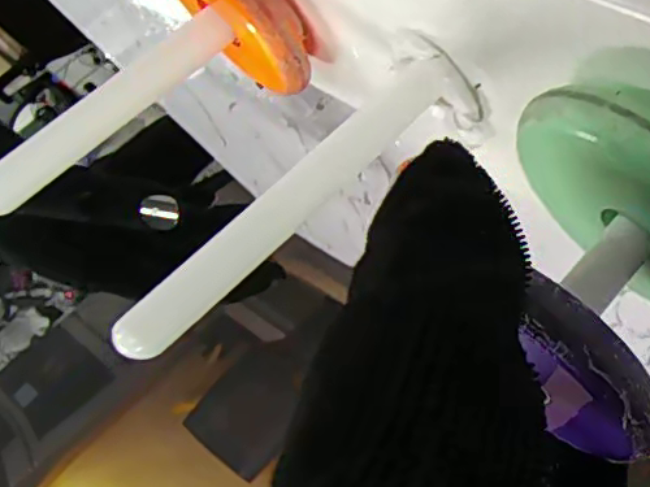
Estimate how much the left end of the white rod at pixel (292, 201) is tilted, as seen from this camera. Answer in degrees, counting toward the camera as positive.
7

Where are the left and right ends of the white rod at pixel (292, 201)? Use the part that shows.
(122, 354) and (441, 67)

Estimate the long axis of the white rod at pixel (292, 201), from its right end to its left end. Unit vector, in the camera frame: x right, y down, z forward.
x=-0.69, y=0.72, z=-0.11

